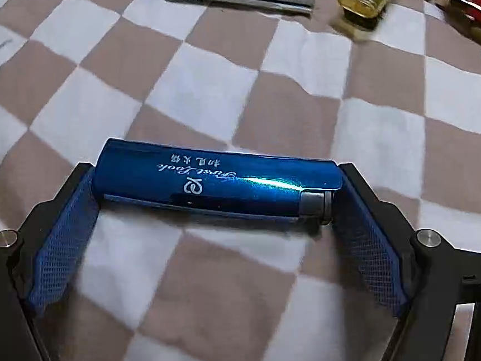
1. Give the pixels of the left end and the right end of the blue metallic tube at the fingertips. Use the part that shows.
(94, 166) and (341, 192)
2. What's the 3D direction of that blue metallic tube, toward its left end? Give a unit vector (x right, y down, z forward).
(-0.99, -0.10, -0.02)
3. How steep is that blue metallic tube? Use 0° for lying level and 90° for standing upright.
1 degree.
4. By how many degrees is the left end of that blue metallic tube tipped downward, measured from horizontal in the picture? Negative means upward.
-6
